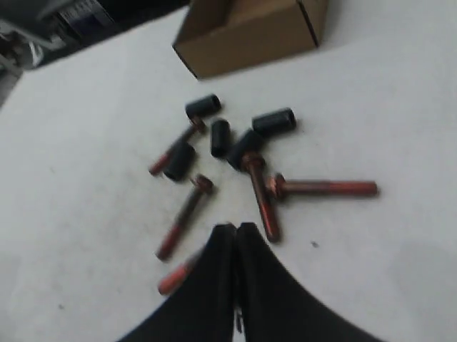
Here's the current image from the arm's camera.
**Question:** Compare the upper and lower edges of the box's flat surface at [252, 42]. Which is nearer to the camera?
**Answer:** Upper

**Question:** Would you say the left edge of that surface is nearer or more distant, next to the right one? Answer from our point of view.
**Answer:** More distant

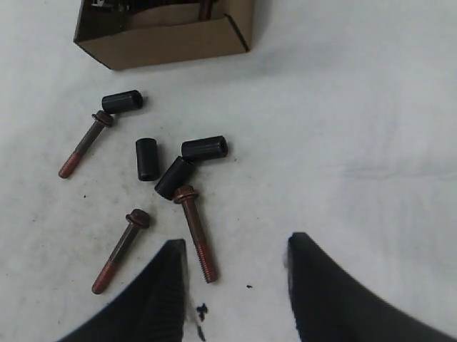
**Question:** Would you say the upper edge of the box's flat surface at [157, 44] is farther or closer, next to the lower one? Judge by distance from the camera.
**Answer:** Closer

